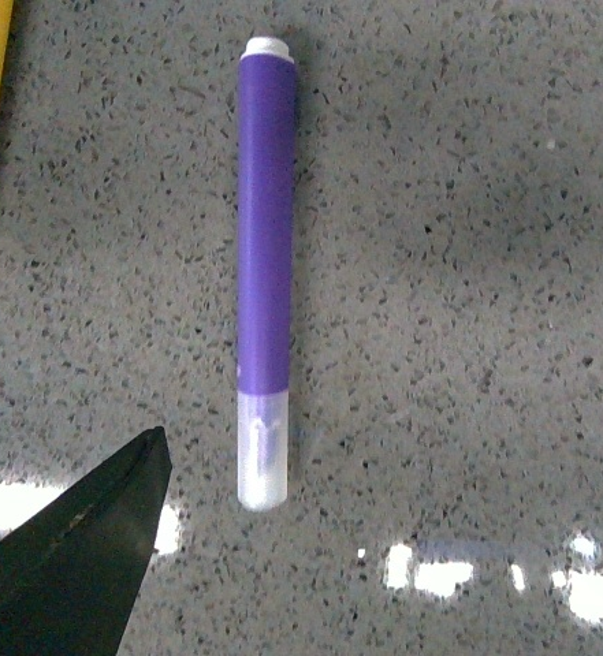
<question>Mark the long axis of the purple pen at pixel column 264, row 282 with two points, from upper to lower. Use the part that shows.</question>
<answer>column 269, row 37 and column 261, row 510</answer>
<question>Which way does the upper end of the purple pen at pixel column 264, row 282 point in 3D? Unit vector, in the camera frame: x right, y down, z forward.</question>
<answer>[0.02, -0.99, -0.10]</answer>
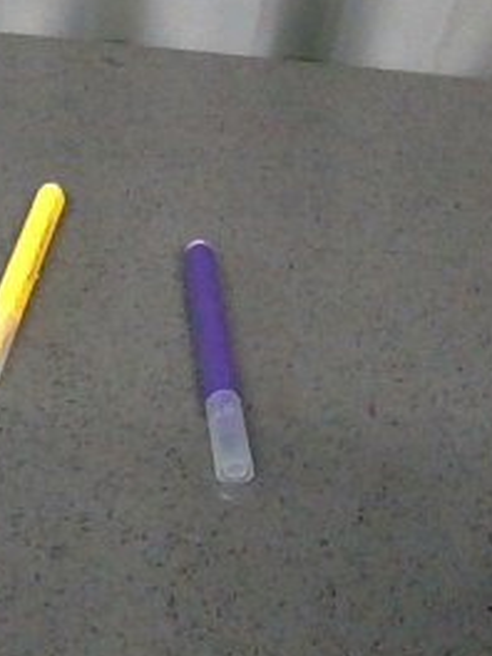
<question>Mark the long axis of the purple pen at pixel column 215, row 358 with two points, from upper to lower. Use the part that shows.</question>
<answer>column 195, row 241 and column 236, row 483</answer>
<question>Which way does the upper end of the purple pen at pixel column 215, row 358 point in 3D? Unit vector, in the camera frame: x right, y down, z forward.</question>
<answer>[-0.14, -0.73, 0.67]</answer>
